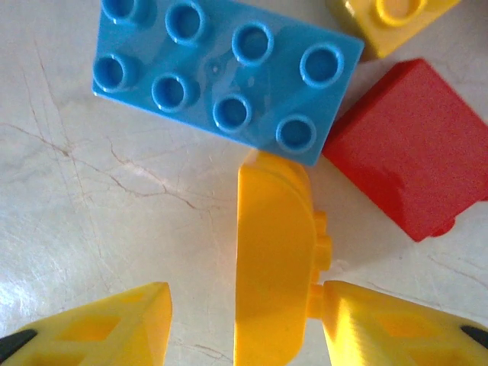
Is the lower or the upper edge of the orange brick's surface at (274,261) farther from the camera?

The lower edge.

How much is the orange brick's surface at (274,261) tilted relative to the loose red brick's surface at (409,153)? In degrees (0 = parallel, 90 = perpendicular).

2 degrees.

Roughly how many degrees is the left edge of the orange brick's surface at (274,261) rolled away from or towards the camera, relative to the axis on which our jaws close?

6 degrees away from the camera.

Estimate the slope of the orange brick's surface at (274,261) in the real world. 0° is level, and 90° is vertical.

3 degrees.

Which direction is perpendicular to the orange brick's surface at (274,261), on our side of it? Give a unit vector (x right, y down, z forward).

x=-0.11, y=0.32, z=-0.94

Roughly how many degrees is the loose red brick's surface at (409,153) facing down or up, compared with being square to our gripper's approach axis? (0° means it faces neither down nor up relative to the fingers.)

8 degrees up.

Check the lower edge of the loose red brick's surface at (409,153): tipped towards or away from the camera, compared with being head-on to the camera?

Away from the camera.

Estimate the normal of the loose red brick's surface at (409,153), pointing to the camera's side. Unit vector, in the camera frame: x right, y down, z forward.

x=-0.14, y=0.31, z=-0.94

